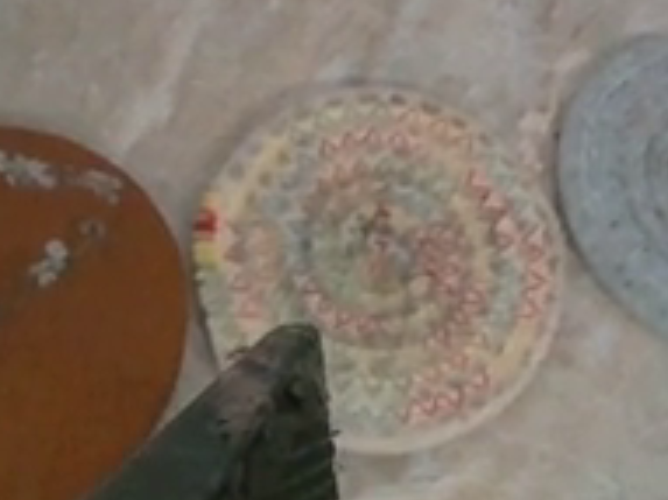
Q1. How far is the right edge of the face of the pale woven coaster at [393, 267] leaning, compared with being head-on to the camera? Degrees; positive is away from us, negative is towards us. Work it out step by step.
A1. Normal (right, down, forward): [0.11, -0.38, -0.92]
Result: 9

